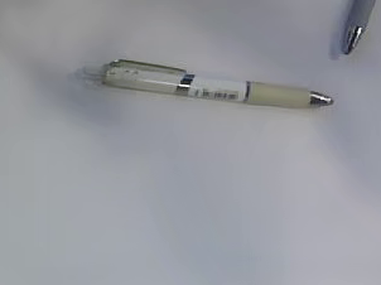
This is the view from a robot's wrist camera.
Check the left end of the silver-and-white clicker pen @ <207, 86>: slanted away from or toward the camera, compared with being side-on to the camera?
Toward.
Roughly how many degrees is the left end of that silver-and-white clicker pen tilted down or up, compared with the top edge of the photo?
Up by 9 degrees.
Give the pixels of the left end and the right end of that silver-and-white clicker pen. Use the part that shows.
<85, 68> and <332, 105>
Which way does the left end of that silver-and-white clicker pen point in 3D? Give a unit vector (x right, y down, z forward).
(-0.97, -0.14, -0.19)
